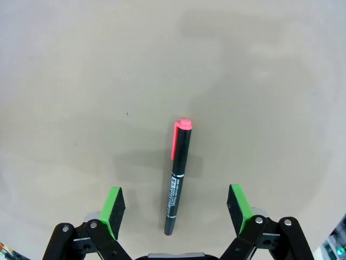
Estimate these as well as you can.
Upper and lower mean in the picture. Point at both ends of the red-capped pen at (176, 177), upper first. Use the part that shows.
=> (184, 119) and (168, 235)
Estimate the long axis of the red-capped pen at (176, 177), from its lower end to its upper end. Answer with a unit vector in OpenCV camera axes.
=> (0.10, -0.92, -0.37)
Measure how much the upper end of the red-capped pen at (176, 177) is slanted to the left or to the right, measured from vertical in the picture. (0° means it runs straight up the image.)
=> to the right by 8°
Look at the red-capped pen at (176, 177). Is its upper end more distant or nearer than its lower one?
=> nearer
